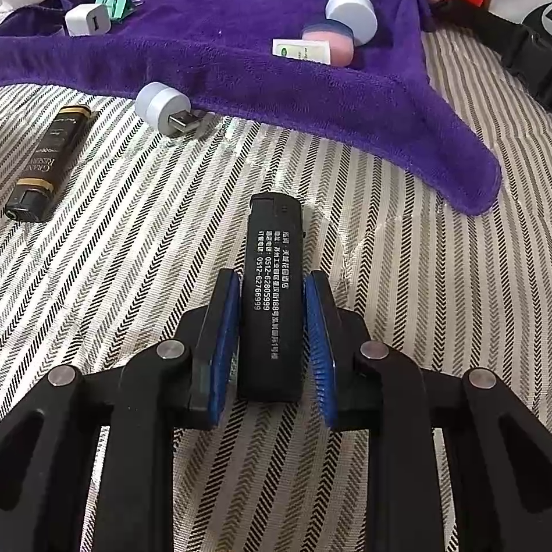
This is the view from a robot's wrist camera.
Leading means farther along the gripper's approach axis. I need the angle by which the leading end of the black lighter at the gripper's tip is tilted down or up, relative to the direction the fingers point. 36° up
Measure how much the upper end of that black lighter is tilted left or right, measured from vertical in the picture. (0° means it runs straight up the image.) 3° right
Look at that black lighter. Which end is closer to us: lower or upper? the lower end
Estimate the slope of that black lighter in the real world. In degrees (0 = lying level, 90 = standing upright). 1°
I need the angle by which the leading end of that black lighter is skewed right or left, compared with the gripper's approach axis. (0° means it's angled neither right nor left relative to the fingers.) 3° right
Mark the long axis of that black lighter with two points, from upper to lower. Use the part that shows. (276, 192) and (266, 402)
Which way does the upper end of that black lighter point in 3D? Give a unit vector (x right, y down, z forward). (0.03, -0.90, 0.44)
